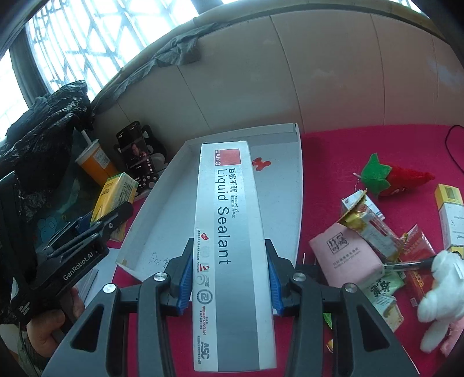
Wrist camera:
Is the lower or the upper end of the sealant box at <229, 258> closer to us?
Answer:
the lower end
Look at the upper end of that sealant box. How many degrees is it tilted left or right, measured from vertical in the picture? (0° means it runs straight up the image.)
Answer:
left by 3°
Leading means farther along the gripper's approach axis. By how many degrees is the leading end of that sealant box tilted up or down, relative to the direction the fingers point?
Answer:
up by 36°
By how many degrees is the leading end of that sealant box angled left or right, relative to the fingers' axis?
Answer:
left by 4°
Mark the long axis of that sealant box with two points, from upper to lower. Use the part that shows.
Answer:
<223, 142> and <236, 372>
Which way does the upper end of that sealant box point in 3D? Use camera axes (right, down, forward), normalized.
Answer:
[-0.06, -0.74, 0.67]
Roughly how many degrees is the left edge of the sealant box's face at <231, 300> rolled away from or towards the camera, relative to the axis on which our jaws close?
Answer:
away from the camera by 3°
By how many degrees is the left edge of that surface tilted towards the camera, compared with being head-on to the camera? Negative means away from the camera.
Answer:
-2
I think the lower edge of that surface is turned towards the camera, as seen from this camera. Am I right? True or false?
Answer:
true
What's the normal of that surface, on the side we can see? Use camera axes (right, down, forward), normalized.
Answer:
[-0.03, -0.70, -0.71]
